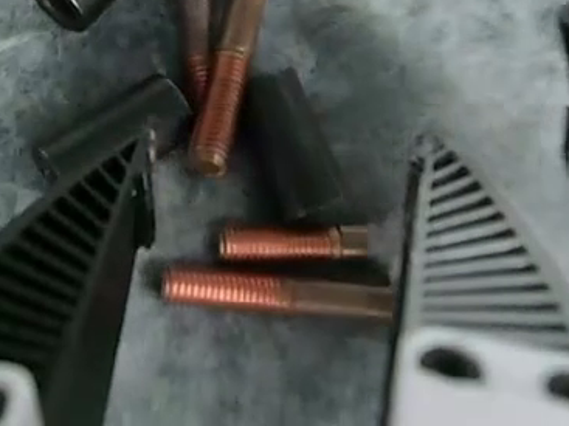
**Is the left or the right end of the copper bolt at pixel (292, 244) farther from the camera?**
Right.

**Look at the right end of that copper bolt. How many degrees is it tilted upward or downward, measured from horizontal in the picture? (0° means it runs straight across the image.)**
0°.

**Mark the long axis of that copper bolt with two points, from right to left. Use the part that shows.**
(368, 244) and (219, 244)

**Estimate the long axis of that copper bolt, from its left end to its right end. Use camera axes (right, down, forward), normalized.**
(0.95, -0.01, 0.31)

